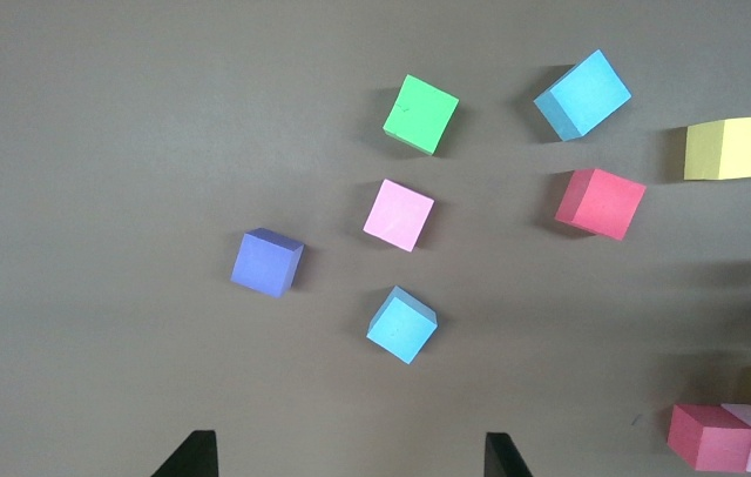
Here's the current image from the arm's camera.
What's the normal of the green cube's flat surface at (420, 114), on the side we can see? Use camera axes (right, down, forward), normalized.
(-0.06, 0.12, -0.99)

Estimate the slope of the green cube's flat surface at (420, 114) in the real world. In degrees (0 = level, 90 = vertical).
0 deg

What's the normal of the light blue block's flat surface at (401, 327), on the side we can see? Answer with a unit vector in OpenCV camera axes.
(-0.07, 0.10, -0.99)

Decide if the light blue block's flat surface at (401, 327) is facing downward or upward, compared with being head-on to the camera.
down

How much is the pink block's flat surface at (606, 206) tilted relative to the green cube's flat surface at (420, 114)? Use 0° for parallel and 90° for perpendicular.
1 deg

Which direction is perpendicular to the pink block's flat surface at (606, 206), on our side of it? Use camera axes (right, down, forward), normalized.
(-0.05, 0.12, -0.99)

